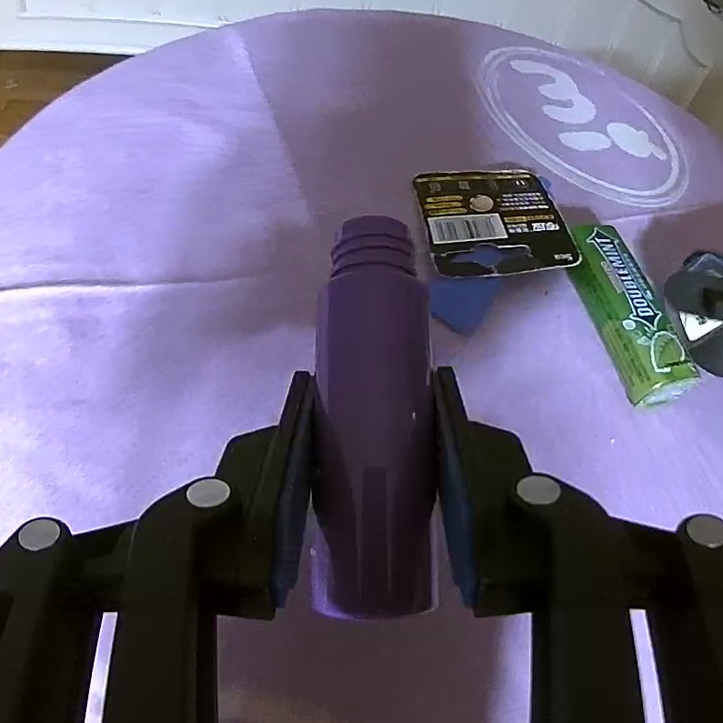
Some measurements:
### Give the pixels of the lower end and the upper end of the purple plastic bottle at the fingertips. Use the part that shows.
[378, 619] and [369, 215]

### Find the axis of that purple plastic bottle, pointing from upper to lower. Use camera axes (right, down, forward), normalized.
x=0.01, y=0.96, z=-0.27

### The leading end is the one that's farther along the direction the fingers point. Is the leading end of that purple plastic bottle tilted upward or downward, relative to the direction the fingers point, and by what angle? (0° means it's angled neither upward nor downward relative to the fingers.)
up by 48 degrees

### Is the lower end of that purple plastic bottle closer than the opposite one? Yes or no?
yes

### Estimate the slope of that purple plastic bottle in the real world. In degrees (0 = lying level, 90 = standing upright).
15 degrees

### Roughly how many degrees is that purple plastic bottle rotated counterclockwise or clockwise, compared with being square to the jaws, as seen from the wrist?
CCW by 2 degrees

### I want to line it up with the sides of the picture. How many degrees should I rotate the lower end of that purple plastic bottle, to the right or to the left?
turn it left by 1 degree

